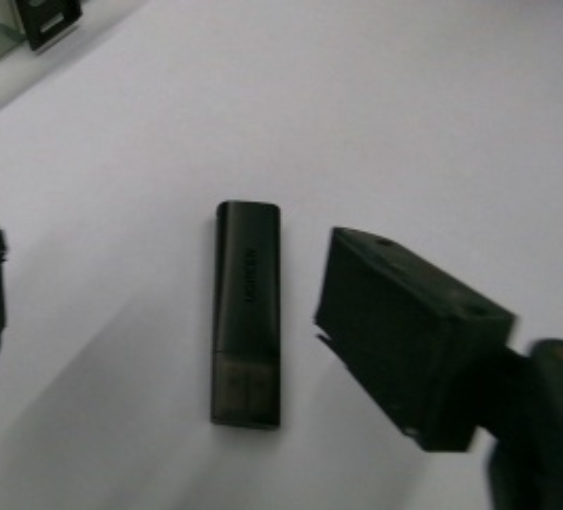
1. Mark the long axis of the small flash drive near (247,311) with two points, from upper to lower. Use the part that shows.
(245,202) and (248,426)
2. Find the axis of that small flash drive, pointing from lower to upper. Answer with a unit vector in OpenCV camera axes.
(-0.05, -0.88, 0.47)
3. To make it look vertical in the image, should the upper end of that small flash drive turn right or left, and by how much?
turn it right by 1 deg
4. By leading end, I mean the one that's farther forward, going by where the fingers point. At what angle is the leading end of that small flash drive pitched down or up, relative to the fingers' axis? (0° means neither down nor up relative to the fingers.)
up by 45 deg
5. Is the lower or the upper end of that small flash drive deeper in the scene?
upper
